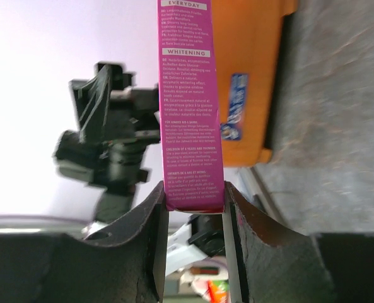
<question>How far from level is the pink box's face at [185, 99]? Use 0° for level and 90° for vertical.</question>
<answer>85 degrees</answer>
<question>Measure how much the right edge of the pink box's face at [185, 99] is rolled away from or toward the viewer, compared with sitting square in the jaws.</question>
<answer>away by 9 degrees</answer>
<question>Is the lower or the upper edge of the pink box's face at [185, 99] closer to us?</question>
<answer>lower</answer>
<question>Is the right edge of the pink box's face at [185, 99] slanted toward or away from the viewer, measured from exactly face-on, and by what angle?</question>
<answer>away by 7 degrees</answer>
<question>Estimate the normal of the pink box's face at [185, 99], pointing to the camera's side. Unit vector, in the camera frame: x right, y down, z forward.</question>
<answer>(0.11, -0.15, -0.98)</answer>
